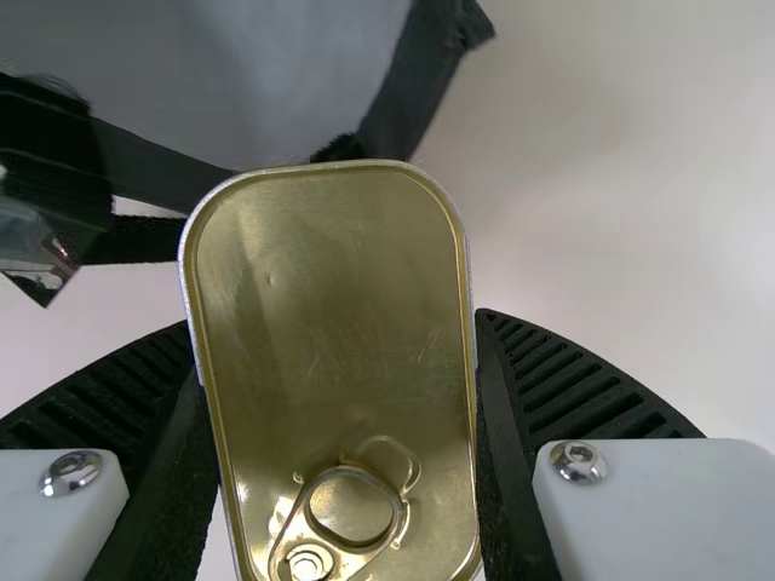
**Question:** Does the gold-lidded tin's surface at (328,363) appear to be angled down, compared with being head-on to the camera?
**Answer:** yes

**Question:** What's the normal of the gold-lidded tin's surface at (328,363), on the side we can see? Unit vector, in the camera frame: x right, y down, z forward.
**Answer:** (0.09, 0.07, -0.99)

